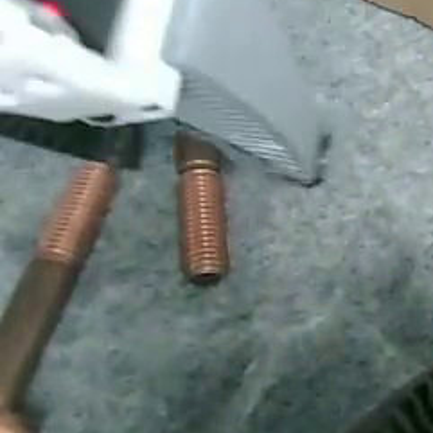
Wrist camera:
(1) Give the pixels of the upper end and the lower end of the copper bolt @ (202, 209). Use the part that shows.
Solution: (197, 133) and (207, 285)
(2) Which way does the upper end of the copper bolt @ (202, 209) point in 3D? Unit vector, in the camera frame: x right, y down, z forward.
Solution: x=-0.06, y=-0.88, z=0.48
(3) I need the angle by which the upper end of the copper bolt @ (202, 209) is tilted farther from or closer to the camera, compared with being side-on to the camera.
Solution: Farther by 29°.
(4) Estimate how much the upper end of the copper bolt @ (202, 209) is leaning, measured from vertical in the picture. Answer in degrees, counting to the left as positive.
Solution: 4
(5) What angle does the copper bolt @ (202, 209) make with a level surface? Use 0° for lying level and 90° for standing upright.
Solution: 6°.
